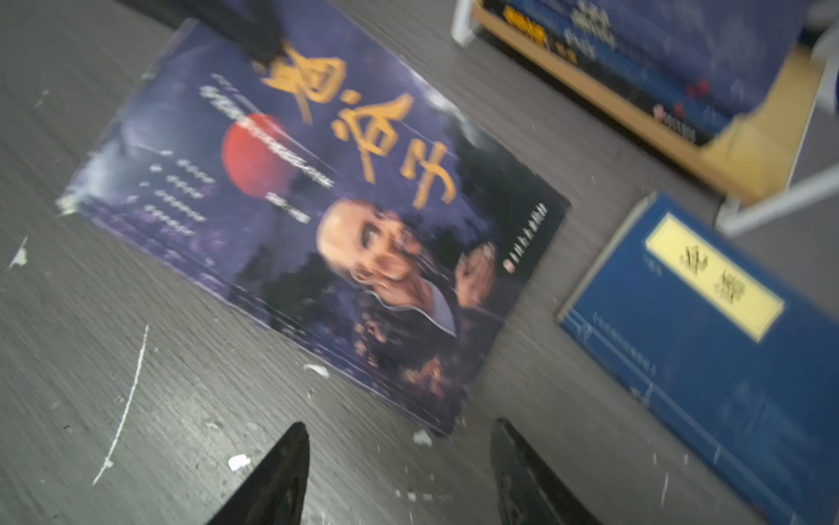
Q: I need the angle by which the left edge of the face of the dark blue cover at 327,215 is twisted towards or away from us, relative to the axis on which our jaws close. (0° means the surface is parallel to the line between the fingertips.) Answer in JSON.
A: {"direction": "towards", "degrees": 12}
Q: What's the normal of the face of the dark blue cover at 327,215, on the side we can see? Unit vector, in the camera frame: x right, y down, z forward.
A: (0.28, -0.02, -0.96)
